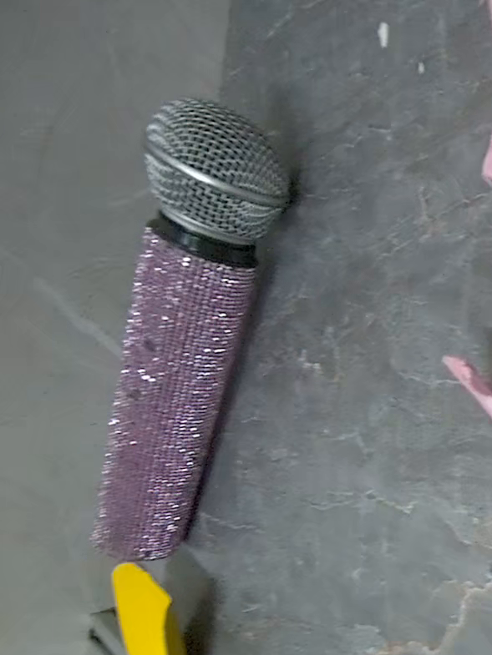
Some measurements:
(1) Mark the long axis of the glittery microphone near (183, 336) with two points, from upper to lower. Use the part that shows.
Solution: (230, 110) and (137, 560)
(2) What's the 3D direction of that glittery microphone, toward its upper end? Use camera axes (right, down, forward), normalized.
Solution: [0.24, -0.86, -0.45]
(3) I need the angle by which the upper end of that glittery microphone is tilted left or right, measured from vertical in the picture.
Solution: 12° right
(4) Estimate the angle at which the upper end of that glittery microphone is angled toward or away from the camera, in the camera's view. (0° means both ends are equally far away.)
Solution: 31° toward
